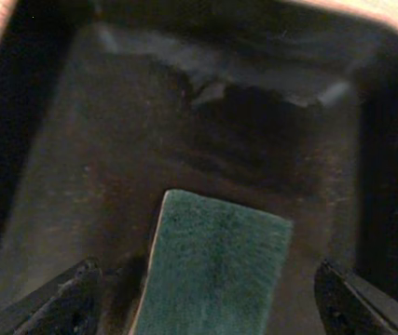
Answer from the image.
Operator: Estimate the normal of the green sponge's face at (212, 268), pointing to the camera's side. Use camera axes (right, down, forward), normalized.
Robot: (0.08, -0.26, -0.96)
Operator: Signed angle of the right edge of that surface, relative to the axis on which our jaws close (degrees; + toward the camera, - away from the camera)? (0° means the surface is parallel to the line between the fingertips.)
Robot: -6
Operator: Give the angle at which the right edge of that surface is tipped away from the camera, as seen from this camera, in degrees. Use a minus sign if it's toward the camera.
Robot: 7
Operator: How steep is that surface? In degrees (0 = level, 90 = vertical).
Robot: 0°
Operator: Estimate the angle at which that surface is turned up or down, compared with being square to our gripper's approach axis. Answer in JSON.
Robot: {"direction": "up", "degrees": 41}
